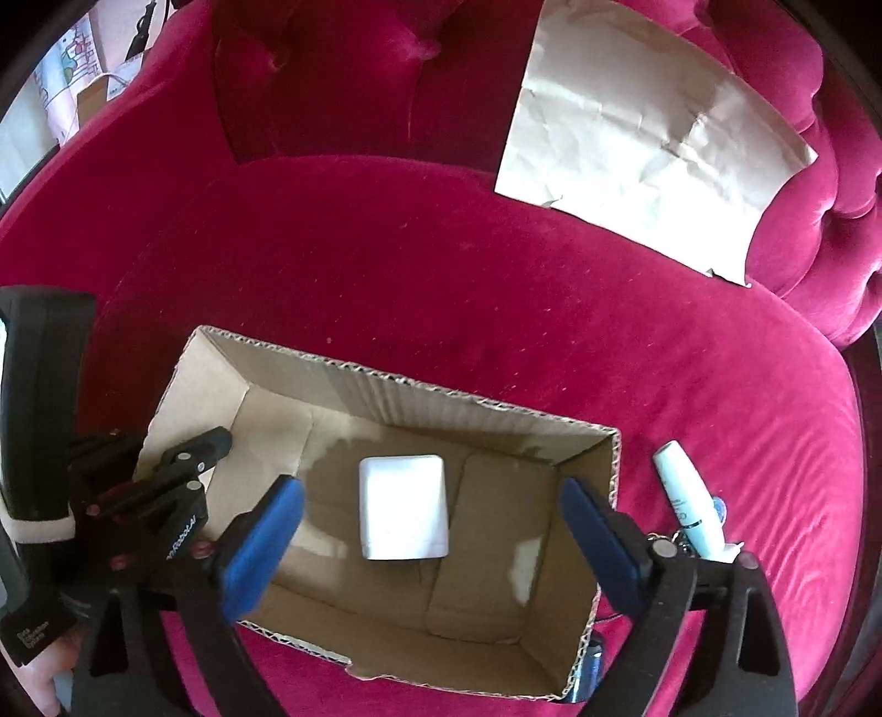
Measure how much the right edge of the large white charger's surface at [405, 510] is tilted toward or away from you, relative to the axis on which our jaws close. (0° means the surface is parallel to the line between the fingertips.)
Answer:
away from me by 1°
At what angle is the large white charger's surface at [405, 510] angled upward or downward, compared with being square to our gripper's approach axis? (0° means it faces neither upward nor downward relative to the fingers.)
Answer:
upward by 36°
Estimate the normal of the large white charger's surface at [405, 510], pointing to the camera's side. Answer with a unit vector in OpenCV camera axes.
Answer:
[0.03, -0.42, -0.91]
